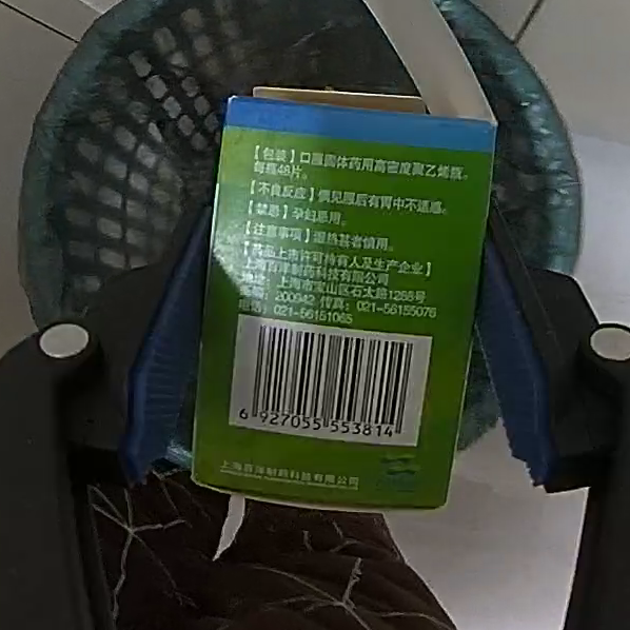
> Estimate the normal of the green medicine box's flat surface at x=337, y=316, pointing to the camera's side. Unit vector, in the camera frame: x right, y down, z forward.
(-0.09, 0.21, -0.97)
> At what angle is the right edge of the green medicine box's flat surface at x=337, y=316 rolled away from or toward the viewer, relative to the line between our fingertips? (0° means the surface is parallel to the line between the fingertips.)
toward the viewer by 3 degrees
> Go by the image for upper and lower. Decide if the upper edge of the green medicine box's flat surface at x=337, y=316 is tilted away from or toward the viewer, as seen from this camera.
toward the viewer
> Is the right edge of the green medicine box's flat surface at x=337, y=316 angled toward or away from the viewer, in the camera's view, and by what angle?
toward the viewer by 3 degrees
